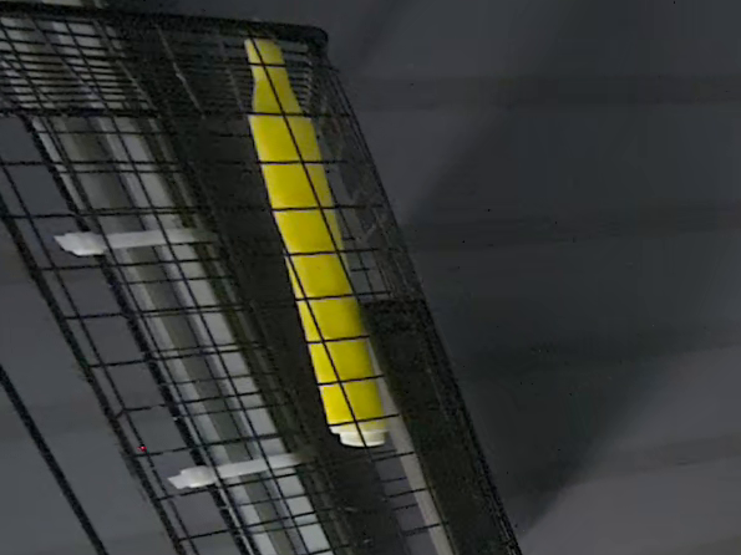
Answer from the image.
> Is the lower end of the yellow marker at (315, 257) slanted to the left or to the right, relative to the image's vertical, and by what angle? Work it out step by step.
Ends: lower (366, 445); upper (257, 38)
Result: to the right by 15°
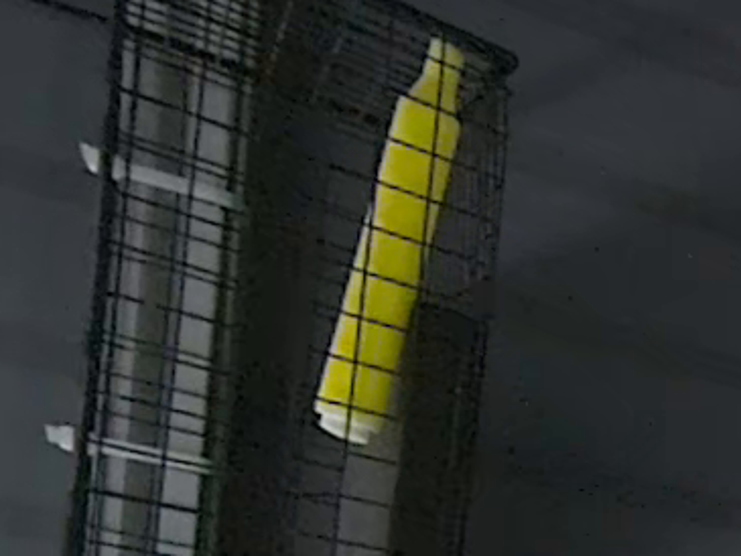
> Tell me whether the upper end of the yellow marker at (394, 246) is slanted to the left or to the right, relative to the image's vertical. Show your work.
Ends: upper (445, 42); lower (345, 442)
Result: to the right
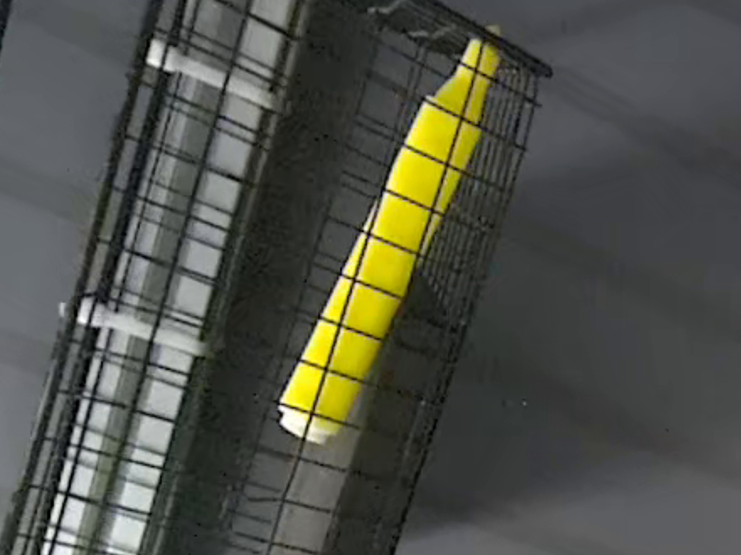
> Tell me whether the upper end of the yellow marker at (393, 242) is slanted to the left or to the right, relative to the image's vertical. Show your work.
Ends: upper (488, 44); lower (299, 438)
Result: to the right
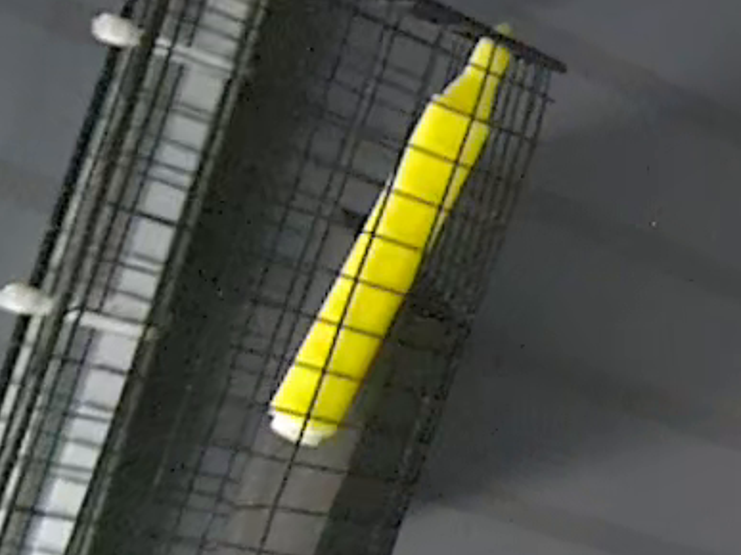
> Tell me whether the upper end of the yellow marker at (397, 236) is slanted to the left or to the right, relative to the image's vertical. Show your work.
Ends: upper (497, 39); lower (294, 440)
Result: to the right
